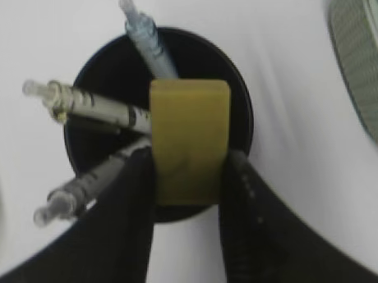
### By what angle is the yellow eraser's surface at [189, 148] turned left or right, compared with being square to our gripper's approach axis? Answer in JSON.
{"direction": "right", "degrees": 3}

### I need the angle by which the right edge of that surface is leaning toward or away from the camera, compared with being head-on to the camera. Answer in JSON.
{"direction": "away", "degrees": 4}

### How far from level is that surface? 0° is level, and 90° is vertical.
23°

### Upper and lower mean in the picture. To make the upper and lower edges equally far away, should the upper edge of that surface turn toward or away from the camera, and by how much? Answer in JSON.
{"turn": "away", "degrees": 21}

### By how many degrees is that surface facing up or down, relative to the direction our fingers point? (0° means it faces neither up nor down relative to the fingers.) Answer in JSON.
{"direction": "up", "degrees": 11}

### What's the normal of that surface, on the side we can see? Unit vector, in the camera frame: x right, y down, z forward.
(0.07, 0.35, -0.94)

